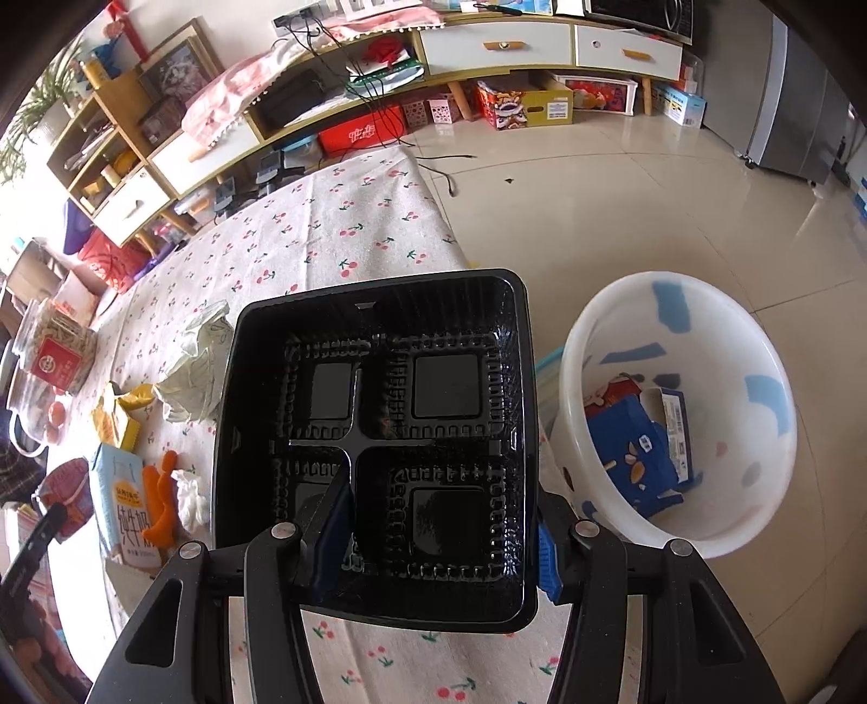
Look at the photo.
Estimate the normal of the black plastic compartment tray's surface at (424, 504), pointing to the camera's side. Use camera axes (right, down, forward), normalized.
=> (-0.16, -0.41, -0.90)
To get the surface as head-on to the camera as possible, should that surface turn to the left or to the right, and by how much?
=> Turn it to the right by 11 degrees
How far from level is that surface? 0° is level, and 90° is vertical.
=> 3 degrees
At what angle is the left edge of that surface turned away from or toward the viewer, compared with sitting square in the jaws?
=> Away from the viewer by 9 degrees
